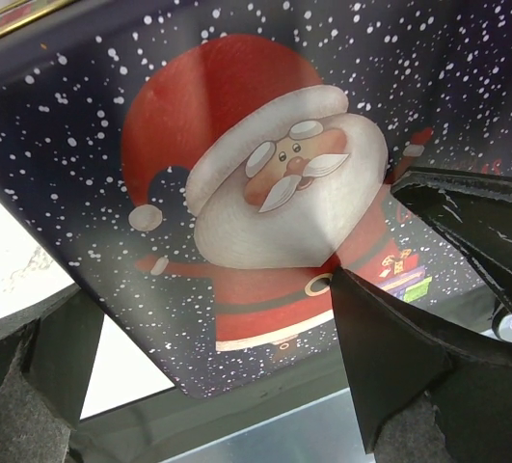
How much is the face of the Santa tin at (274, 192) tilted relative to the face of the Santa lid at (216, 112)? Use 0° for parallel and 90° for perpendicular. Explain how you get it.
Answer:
Normal (right, down, forward): x=0.38, y=0.60, z=-0.70
Other normal: x=0.38, y=0.61, z=-0.69
Result: 1°
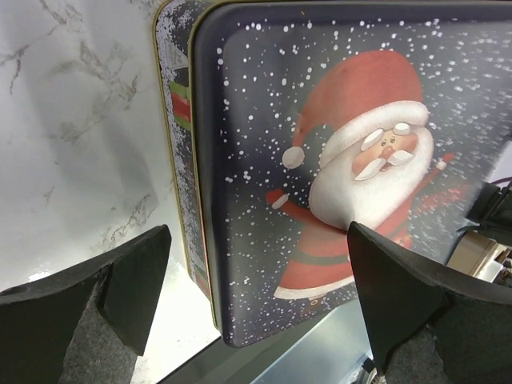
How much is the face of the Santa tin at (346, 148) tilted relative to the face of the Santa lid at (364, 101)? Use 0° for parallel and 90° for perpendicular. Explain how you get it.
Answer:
Normal (right, down, forward): x=0.41, y=0.51, z=-0.76
Other normal: x=0.41, y=0.49, z=-0.77
Result: 1°
